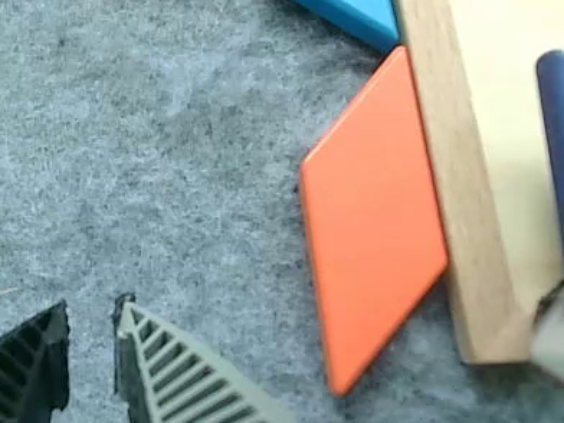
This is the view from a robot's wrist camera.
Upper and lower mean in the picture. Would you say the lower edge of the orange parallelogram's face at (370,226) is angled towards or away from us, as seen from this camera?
towards us
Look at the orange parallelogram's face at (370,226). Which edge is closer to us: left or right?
the left edge
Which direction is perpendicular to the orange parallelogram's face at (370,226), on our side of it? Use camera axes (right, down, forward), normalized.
[0.09, -0.23, -0.97]
